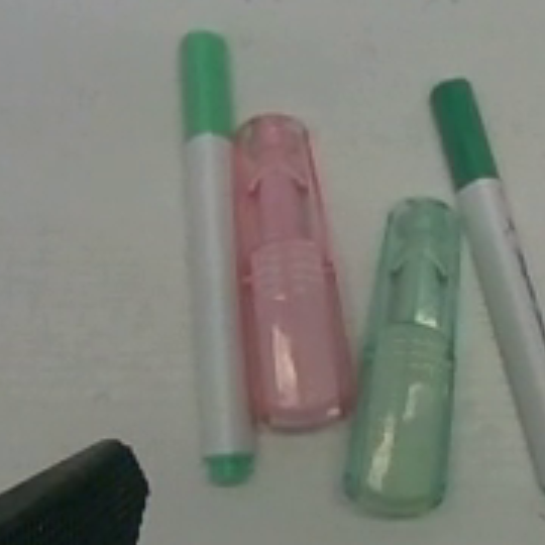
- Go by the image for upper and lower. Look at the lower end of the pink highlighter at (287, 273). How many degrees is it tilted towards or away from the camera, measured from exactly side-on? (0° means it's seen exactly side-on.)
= 16° towards
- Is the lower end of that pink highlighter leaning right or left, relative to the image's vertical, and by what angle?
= 7° right
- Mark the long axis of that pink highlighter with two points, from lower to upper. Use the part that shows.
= (306, 429) and (267, 115)
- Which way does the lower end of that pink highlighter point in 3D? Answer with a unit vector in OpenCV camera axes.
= (0.11, 0.95, -0.28)
